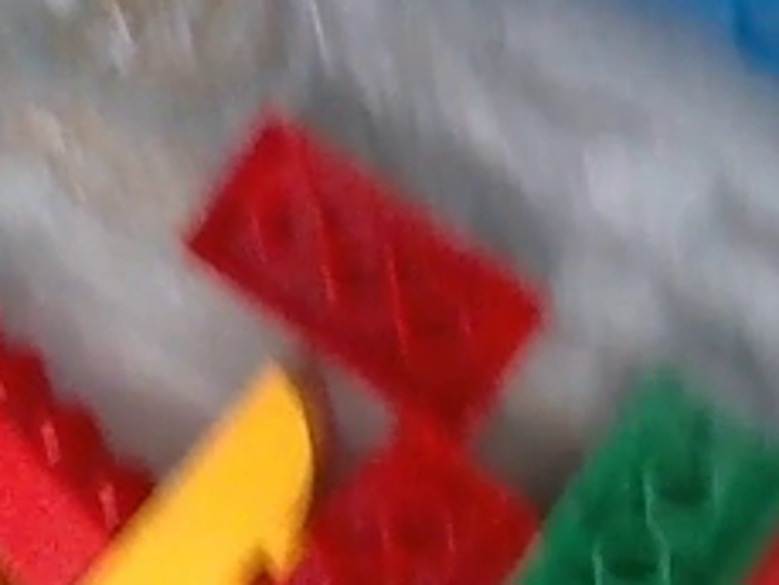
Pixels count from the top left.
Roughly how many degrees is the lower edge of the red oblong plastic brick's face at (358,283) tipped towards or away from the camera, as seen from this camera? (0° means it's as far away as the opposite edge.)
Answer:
Away by 4°.
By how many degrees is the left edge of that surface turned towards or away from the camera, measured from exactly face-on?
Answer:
Away by 6°.
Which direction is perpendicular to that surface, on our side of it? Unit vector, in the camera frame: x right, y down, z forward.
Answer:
[-0.09, 0.08, -0.99]
